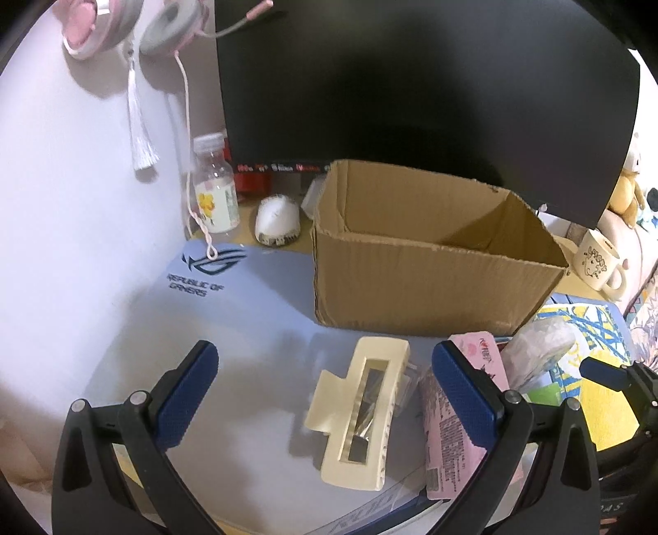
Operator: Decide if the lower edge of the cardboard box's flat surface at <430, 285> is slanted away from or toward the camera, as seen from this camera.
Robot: away
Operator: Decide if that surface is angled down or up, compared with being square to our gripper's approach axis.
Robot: down
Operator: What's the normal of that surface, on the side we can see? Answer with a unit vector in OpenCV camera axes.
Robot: x=-0.15, y=0.69, z=-0.71
